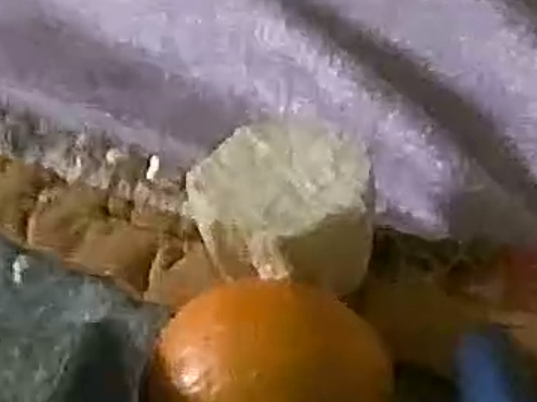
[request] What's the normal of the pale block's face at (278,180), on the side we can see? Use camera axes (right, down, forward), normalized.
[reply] (-0.15, -0.67, -0.73)
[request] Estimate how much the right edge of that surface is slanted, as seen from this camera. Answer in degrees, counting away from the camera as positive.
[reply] -11
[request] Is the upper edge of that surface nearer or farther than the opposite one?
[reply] Farther
